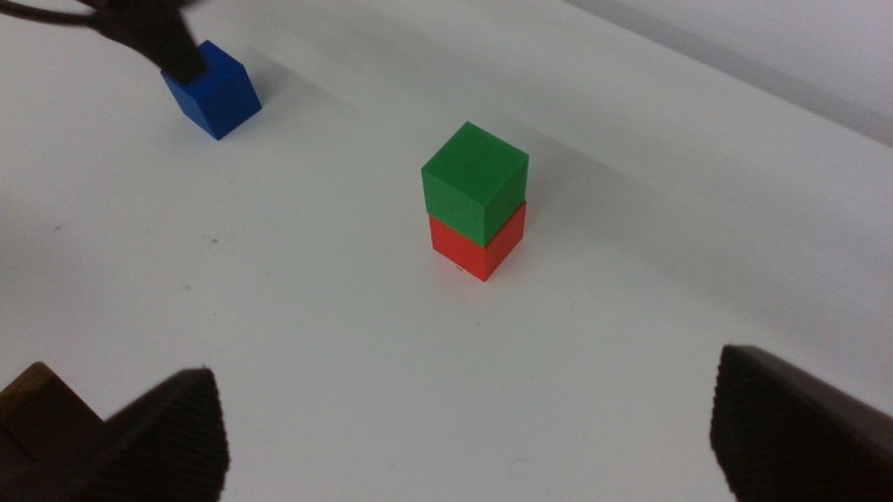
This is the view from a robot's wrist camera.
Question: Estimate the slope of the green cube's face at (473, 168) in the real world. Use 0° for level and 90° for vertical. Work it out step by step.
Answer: Normal (right, down, forward): x=-0.04, y=-0.36, z=-0.93
Up: x=-0.03, y=-0.49, z=-0.87
Result: 8 degrees

